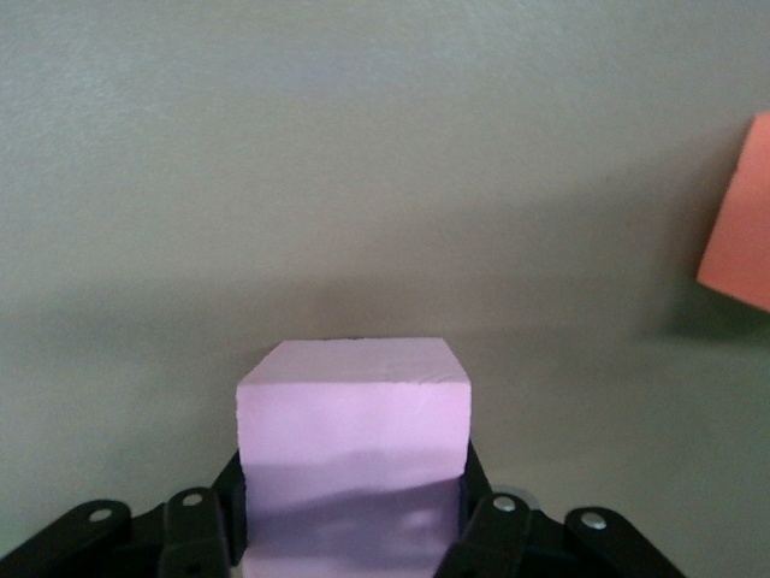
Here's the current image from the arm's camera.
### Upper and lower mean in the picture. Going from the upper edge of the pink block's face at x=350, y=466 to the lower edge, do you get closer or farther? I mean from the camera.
Farther

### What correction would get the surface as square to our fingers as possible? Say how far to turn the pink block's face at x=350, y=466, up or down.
Turn it 4 degrees up

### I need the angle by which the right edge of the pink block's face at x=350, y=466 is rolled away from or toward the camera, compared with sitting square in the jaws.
0 degrees

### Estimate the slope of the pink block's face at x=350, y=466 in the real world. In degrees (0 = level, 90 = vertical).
8 degrees

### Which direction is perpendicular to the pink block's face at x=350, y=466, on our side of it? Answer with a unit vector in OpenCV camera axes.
(0.00, 0.14, -0.99)

